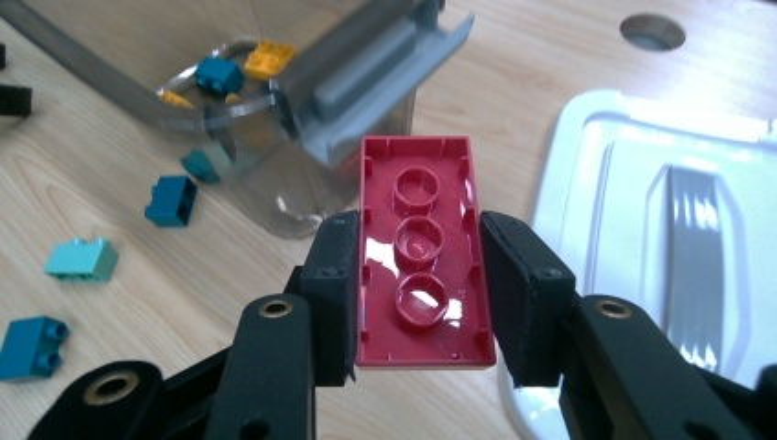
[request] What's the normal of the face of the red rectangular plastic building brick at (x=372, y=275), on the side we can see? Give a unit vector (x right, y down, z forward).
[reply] x=0.01, y=-0.48, z=-0.87
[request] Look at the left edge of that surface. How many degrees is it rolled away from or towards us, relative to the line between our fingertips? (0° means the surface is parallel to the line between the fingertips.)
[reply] 0°
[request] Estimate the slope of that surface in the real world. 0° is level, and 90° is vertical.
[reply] 5°
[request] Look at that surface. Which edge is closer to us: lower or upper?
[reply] Lower
